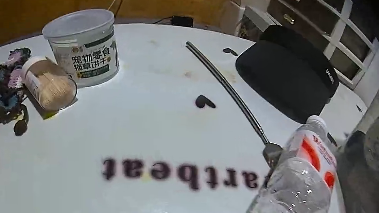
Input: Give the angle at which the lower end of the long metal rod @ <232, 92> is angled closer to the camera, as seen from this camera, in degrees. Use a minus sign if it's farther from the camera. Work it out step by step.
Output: Ends: lower <270, 149>; upper <186, 42>
Axis, upper to lower (right, down, forward): [0.41, 0.69, -0.60]
Result: 37
